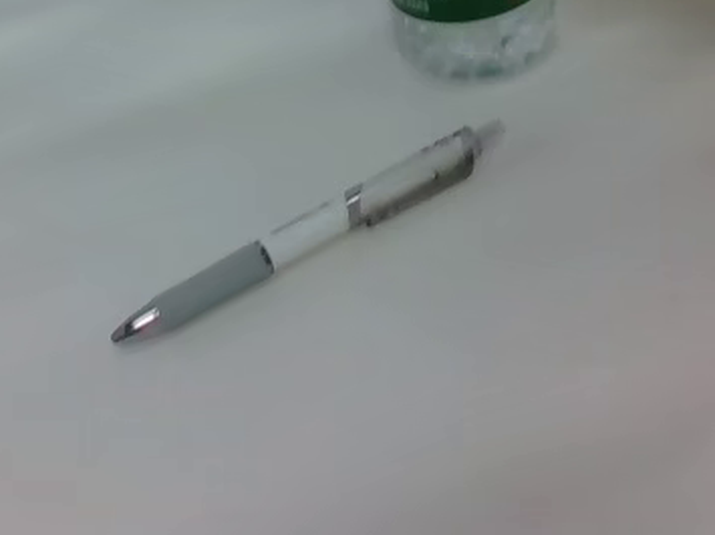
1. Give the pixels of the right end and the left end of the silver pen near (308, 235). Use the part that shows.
(505, 130) and (112, 340)
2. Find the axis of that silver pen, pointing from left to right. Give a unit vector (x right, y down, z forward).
x=0.85, y=-0.47, z=0.23
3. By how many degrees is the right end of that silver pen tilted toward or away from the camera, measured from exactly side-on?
away by 13°
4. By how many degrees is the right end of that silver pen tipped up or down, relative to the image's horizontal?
up by 28°
